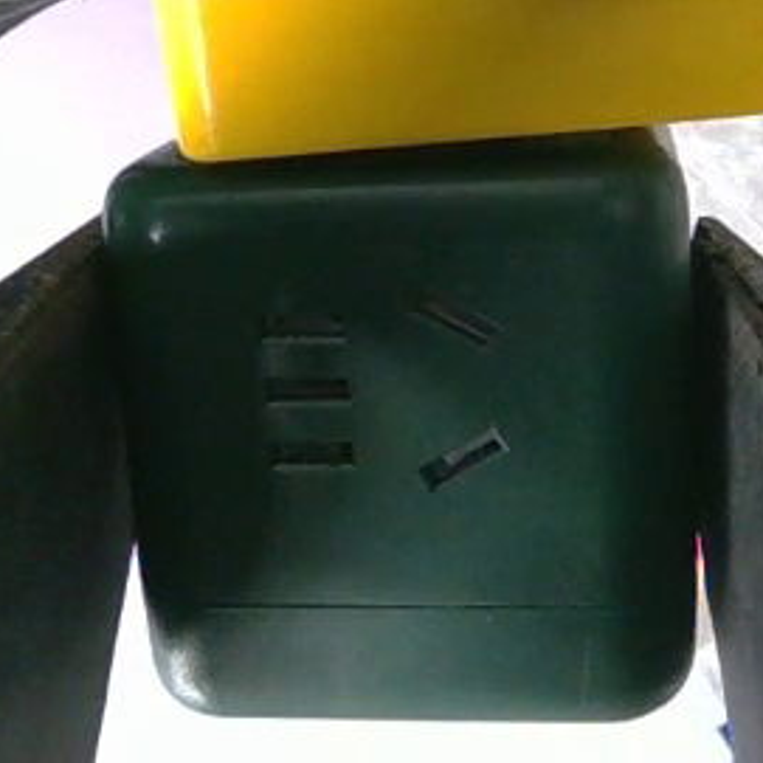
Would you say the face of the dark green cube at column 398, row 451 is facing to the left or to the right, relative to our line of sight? to the left
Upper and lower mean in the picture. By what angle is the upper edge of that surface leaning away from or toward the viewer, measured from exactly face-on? 26 degrees toward the viewer
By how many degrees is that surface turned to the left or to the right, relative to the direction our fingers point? 6 degrees to the left
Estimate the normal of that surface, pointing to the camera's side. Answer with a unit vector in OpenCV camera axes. (-0.17, 0.38, -0.91)
